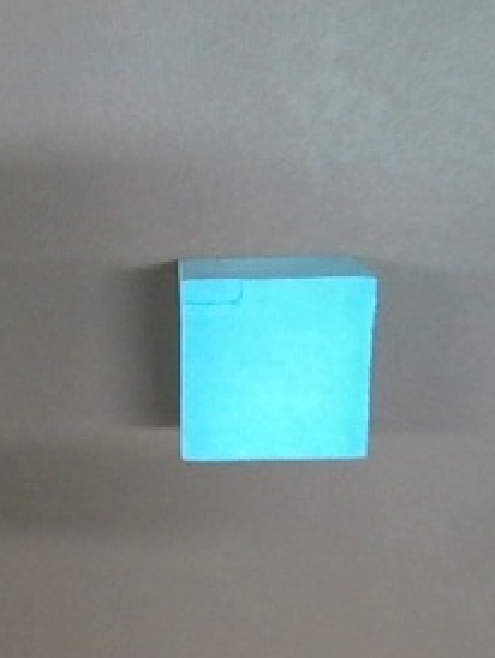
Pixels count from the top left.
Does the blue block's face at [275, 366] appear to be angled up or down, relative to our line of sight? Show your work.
Normal (right, down, forward): x=0.05, y=0.17, z=-0.98
Result: Down.
